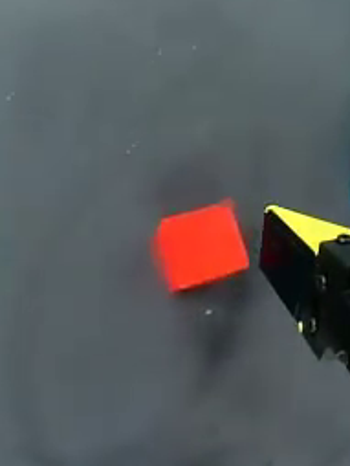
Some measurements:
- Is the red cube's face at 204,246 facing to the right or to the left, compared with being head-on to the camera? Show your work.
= Normal (right, down, forward): (0.17, -0.21, -0.96)
Result: To the right
